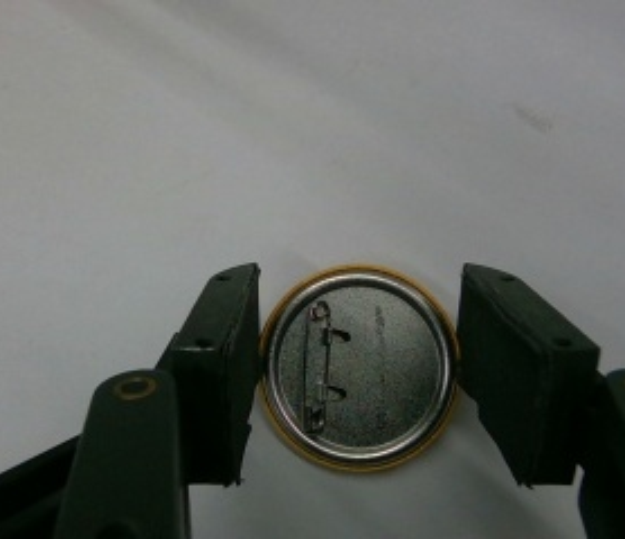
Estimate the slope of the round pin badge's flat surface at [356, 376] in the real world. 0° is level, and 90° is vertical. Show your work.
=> Normal (right, down, forward): x=-0.04, y=-0.24, z=-0.97
Up: x=-0.02, y=-0.37, z=-0.93
Result: 8 deg
